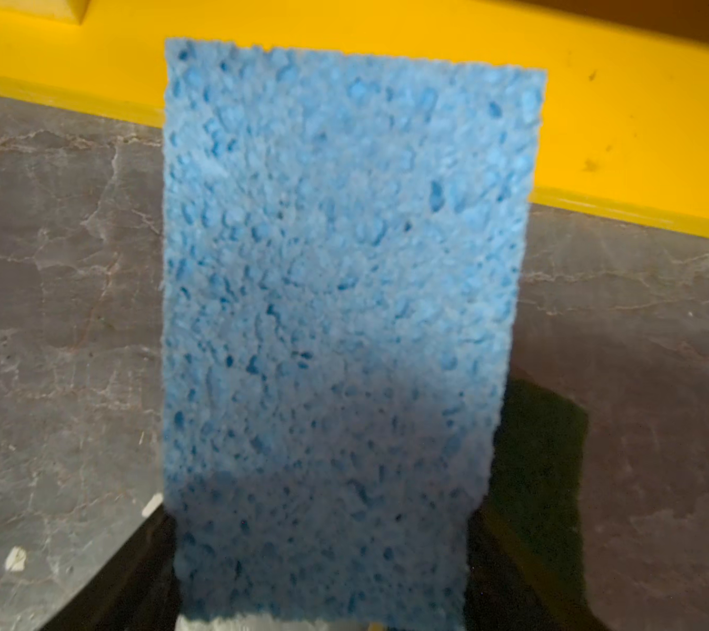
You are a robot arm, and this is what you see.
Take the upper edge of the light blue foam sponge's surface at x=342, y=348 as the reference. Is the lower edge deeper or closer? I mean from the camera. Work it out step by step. Normal (right, down, forward): (0.11, 0.11, -0.99)
Result: deeper
